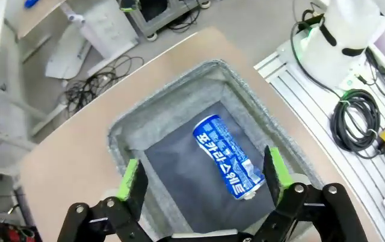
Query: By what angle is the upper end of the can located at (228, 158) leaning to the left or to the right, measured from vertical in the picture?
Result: Left by 35°
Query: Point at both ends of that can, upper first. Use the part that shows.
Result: (202, 120) and (255, 196)
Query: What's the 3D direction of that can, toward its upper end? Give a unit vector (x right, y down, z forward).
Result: x=-0.52, y=-0.78, z=0.33
